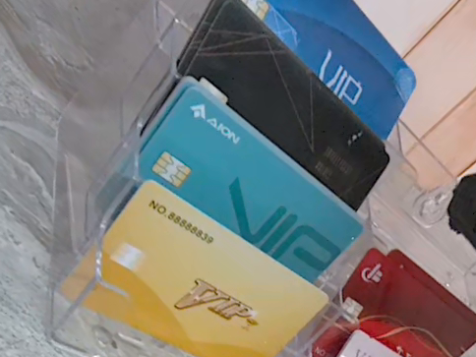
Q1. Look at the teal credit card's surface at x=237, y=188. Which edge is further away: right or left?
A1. Right.

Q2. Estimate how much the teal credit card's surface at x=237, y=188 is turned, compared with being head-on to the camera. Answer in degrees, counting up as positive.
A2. -23

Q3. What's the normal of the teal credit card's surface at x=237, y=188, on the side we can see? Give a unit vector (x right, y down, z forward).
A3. x=0.26, y=0.36, z=-0.90

